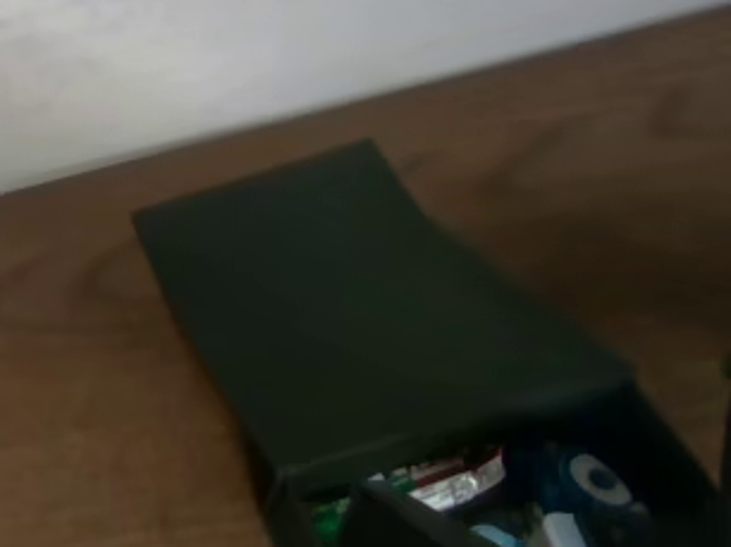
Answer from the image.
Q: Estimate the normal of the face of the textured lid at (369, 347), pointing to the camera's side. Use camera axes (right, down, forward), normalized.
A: (0.07, -0.76, -0.65)
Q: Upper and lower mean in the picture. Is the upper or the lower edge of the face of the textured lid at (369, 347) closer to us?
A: the lower edge
